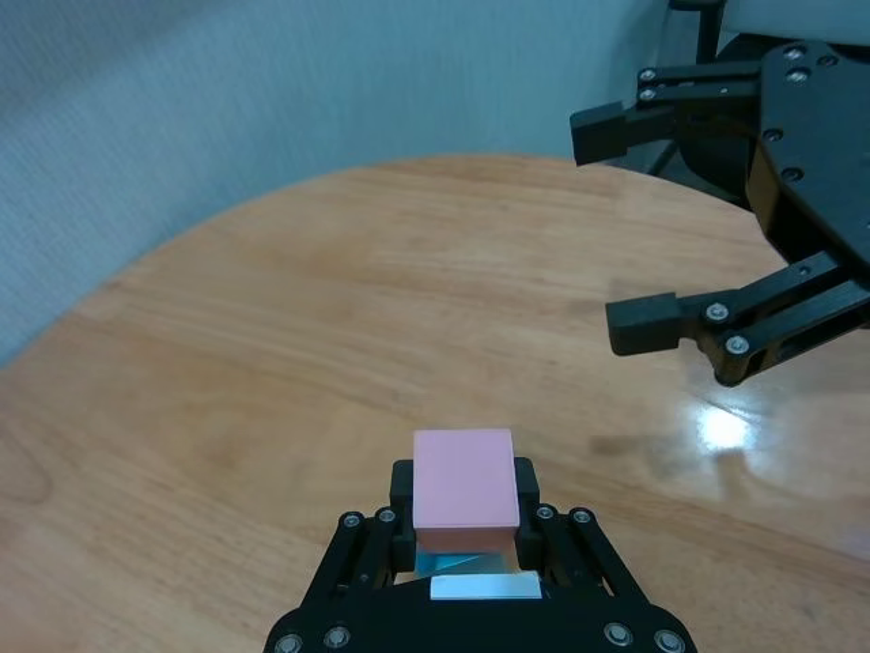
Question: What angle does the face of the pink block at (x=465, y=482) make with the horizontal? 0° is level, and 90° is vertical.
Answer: 8 degrees.

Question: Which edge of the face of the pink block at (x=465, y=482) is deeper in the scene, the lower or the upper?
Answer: Upper.

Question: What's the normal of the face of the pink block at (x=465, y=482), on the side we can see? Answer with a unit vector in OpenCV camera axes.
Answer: x=-0.03, y=-0.58, z=-0.81

